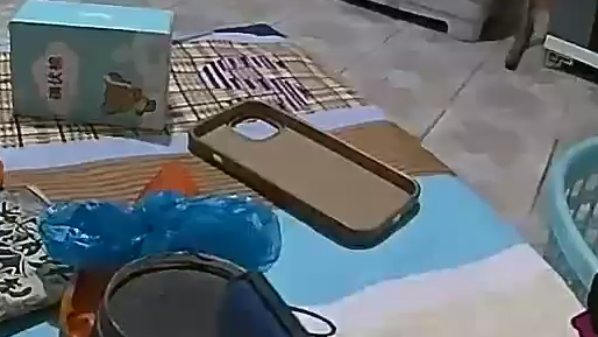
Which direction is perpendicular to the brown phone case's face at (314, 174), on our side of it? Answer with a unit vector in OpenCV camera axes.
(0.16, -0.86, -0.49)

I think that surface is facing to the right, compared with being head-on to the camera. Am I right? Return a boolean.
True

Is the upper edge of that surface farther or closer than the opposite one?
Farther.

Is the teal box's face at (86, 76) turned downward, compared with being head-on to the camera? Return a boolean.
True

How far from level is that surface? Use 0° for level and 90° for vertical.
87 degrees.

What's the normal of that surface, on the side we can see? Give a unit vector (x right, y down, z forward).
(0.08, 0.46, -0.88)

